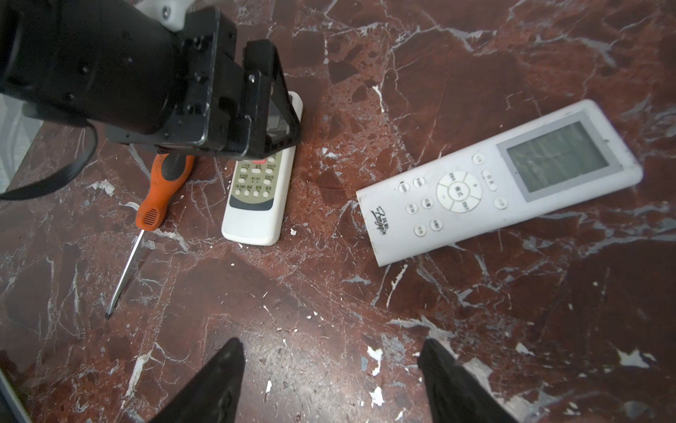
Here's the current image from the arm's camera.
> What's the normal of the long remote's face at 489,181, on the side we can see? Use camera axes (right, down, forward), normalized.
(-0.26, -0.22, -0.94)
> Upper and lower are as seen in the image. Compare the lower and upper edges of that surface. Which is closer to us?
Lower.
